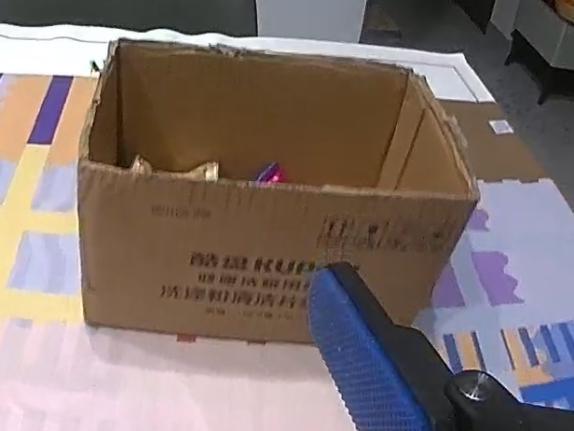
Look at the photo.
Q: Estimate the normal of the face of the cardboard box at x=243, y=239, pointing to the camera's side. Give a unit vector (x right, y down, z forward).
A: x=0.07, y=0.71, z=-0.71
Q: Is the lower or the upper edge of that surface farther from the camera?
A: the lower edge
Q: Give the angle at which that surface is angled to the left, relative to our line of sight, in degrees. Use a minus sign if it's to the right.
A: 0
